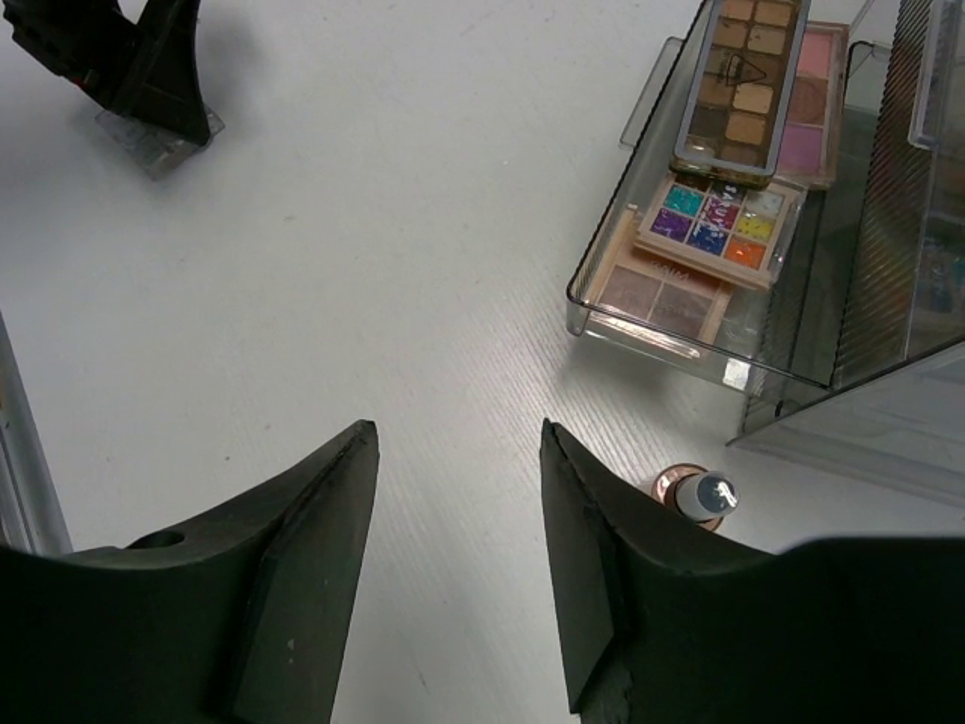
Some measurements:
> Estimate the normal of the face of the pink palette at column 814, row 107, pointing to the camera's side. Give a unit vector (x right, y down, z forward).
x=-0.05, y=-0.27, z=-0.96
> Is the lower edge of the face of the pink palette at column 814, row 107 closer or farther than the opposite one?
closer
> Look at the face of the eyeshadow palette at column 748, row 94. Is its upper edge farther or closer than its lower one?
farther
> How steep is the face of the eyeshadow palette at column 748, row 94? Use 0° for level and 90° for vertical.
1°
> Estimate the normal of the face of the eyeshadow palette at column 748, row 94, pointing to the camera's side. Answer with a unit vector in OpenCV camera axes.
x=-0.08, y=-0.29, z=-0.95
